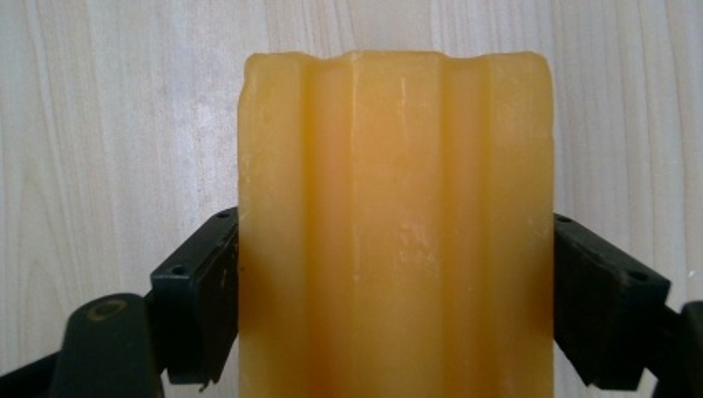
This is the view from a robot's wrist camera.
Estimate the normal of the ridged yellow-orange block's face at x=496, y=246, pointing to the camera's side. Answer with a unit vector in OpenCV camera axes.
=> x=-0.01, y=0.02, z=-1.00
